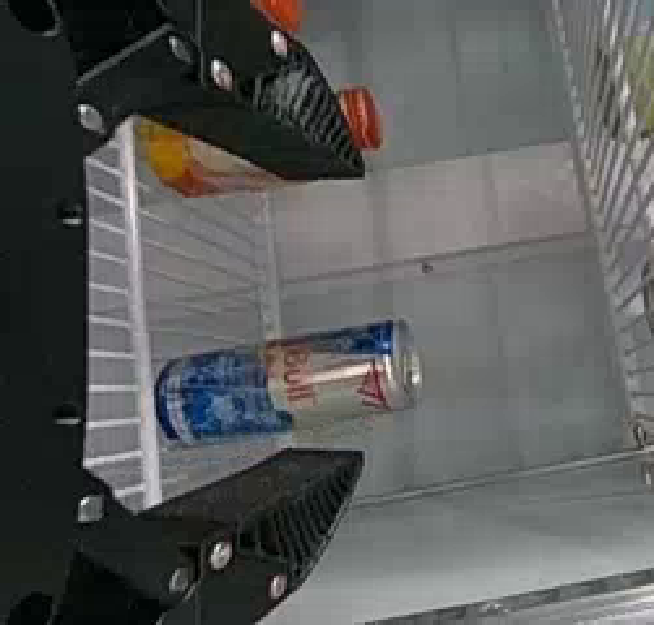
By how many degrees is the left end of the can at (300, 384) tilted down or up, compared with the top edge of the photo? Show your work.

Ends: left (157, 409); right (420, 363)
Result: down by 10°

